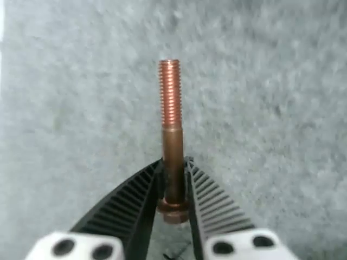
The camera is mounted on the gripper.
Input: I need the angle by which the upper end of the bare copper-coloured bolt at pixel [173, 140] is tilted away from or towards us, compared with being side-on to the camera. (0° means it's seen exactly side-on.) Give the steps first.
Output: Ends: upper [169, 59]; lower [176, 223]
Axis, lower to upper (right, down, forward): (-0.04, -0.99, -0.15)
Result: 12° towards
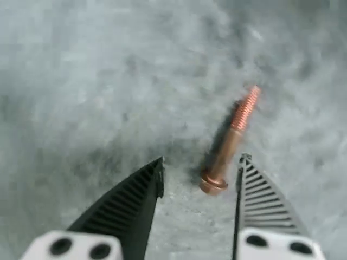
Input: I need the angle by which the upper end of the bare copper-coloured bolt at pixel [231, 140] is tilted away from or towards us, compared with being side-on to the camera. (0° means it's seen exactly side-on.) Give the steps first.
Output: Ends: upper [255, 85]; lower [208, 194]
Axis, lower to upper (right, down, forward): (0.31, -0.90, -0.30)
Result: 16° towards
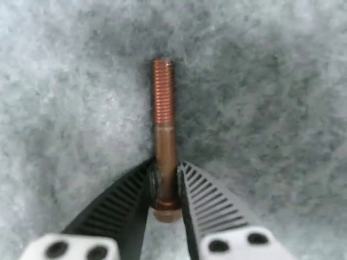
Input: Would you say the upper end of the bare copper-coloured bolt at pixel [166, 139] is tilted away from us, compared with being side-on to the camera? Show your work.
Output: Ends: upper [163, 58]; lower [169, 222]
Axis, lower to upper (right, down, forward): (-0.03, -0.95, -0.32)
Result: No
